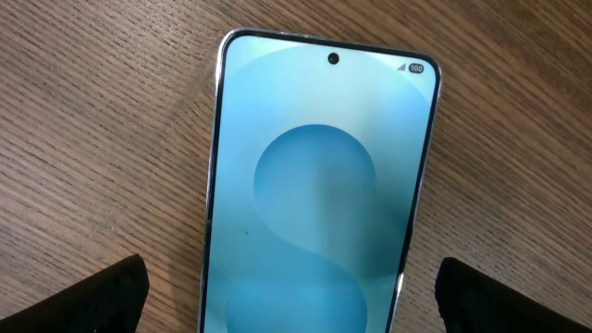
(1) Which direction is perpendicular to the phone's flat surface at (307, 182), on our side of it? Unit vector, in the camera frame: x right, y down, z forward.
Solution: x=0.01, y=0.16, z=-0.99
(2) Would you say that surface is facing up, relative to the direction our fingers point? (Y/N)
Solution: Y
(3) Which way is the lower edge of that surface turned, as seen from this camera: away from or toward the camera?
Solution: away from the camera
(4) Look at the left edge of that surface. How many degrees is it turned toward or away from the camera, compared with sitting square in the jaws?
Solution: toward the camera by 1 degree
